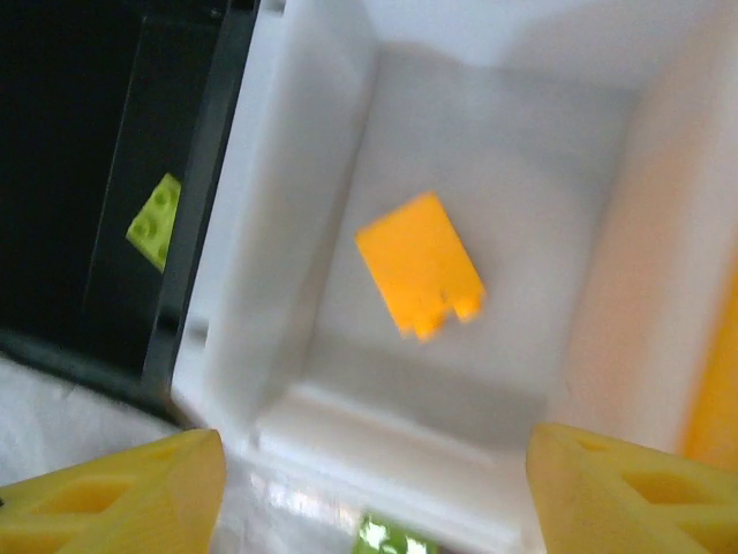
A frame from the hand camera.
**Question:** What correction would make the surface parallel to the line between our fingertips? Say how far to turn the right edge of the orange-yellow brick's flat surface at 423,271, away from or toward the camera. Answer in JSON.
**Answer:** {"turn": "away", "degrees": 10}

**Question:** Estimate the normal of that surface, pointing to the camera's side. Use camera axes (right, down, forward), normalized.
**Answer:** [-0.18, 0.02, -0.98]

